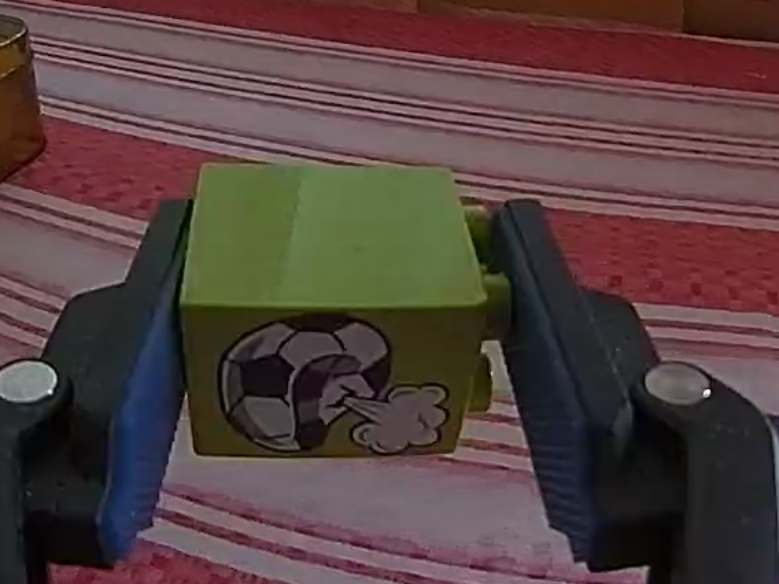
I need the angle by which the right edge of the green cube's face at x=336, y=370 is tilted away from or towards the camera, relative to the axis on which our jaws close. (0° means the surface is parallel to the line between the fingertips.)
3° away from the camera
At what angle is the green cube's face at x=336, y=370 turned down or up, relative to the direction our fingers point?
1° up
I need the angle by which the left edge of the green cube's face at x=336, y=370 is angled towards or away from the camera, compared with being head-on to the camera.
4° towards the camera
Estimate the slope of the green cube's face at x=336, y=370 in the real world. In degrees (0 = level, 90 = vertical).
82°
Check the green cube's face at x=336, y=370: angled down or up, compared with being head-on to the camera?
Down
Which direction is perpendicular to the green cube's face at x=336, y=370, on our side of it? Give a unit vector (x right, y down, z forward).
x=0.11, y=0.55, z=-0.83
